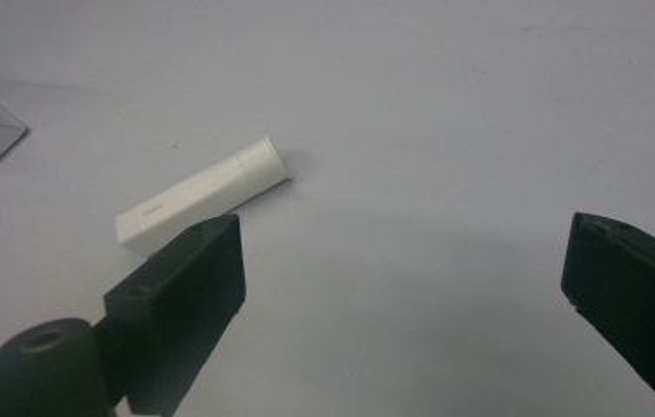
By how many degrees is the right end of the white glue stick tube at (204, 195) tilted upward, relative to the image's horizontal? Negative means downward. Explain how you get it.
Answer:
Ends: right (278, 154); left (120, 242)
Result: 29
